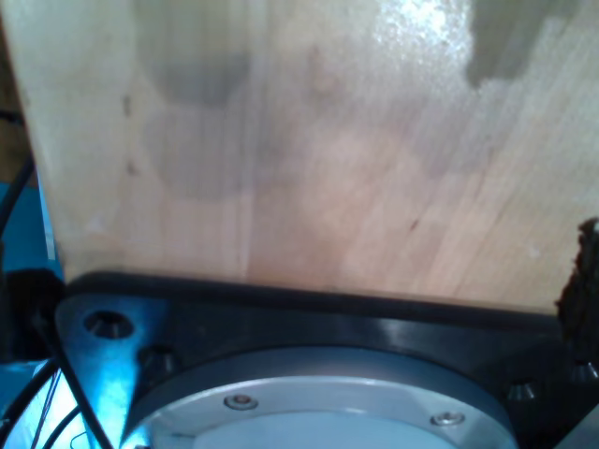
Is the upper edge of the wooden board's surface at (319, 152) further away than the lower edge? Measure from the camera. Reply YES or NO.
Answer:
NO
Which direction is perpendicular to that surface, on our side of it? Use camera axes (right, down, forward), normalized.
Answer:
[-0.01, 0.69, -0.72]
